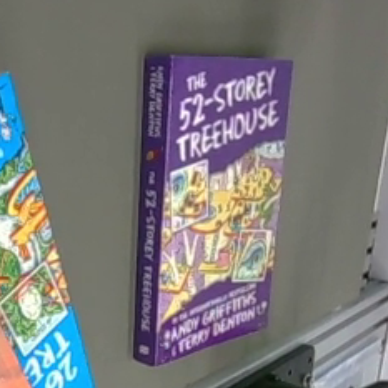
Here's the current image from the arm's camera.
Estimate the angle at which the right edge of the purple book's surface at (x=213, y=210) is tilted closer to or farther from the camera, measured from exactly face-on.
54° farther from the camera.
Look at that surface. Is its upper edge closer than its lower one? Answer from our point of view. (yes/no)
Yes.
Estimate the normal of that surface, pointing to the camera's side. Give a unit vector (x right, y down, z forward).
(0.79, 0.12, -0.61)
